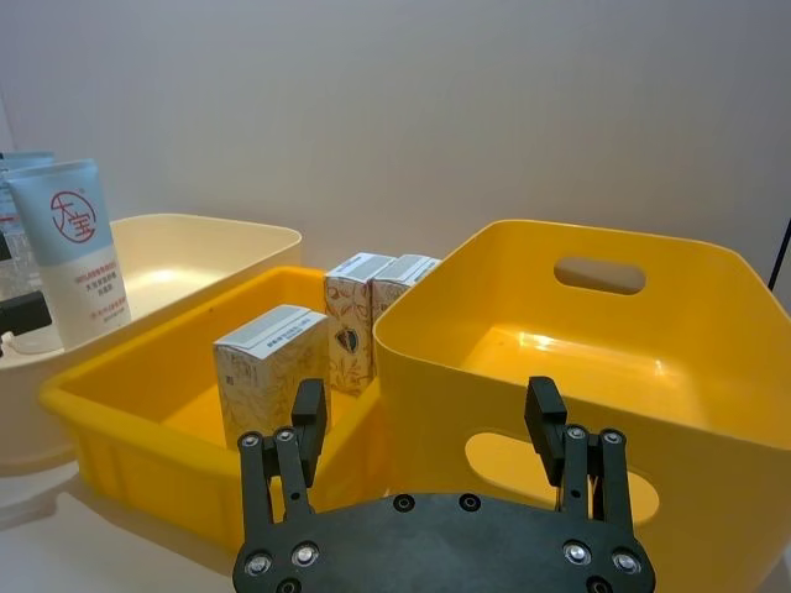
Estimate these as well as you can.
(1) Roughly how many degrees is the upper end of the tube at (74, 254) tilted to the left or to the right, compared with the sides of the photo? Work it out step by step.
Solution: Ends: upper (49, 161); lower (98, 341)
Result: to the left by 15 degrees
